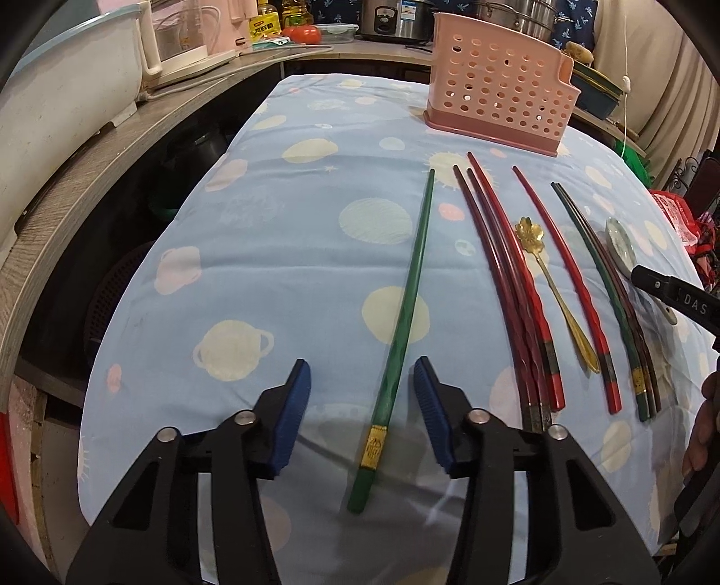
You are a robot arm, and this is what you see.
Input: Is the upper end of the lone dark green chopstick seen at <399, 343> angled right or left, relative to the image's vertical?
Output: right
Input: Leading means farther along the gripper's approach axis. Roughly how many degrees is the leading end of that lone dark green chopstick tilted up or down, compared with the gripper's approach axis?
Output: 41° up
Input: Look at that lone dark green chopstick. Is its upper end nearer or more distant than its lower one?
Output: more distant
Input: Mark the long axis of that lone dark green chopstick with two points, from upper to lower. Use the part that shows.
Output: <431, 169> and <354, 513>
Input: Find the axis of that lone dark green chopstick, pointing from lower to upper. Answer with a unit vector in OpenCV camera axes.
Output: (0.26, -0.80, 0.53)
